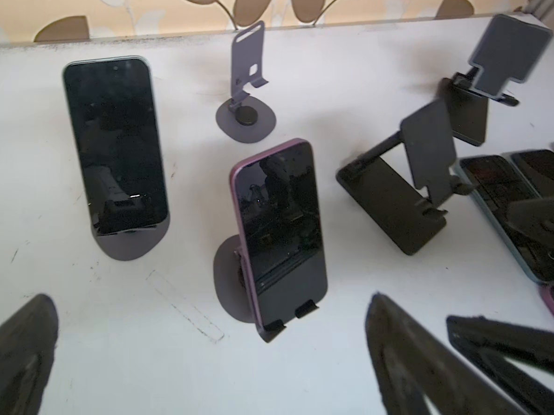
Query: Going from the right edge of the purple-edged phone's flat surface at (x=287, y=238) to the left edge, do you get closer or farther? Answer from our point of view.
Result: closer
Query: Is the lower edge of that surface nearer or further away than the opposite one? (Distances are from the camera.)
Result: further away
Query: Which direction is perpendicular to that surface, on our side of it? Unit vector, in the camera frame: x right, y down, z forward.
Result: [0.56, 0.38, -0.73]
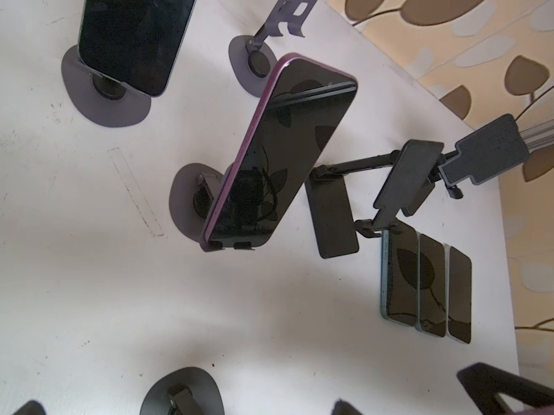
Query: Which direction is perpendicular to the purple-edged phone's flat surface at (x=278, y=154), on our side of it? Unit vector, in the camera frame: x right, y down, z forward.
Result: [0.51, 0.61, -0.61]
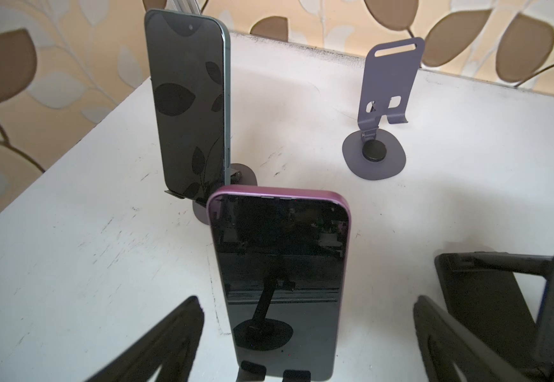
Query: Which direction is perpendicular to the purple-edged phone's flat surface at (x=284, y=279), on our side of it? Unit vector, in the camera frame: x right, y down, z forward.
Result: [-0.21, 0.45, -0.87]
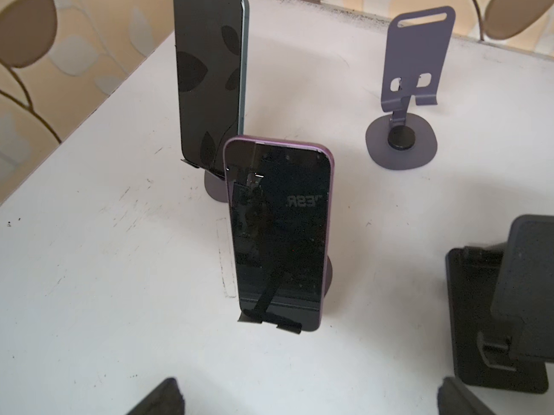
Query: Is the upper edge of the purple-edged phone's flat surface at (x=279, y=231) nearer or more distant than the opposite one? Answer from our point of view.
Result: nearer
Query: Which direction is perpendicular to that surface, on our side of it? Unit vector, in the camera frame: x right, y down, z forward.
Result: [-0.32, 0.43, -0.85]
